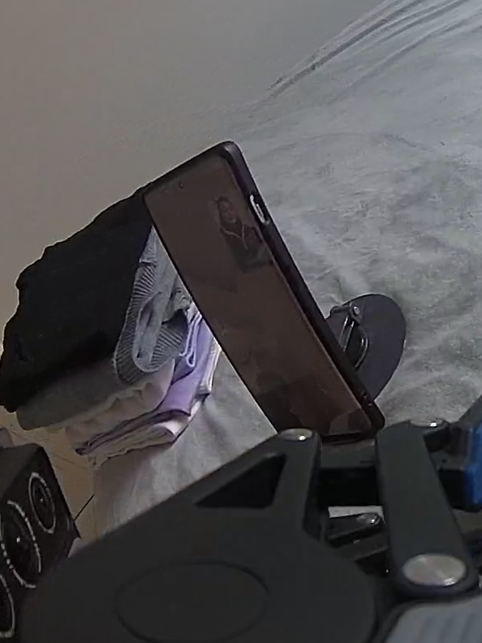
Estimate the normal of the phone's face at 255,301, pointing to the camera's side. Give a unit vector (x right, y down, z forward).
[-0.56, 0.54, -0.63]
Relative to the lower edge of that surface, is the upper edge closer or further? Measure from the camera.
Closer
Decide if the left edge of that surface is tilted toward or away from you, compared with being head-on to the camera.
Away from me
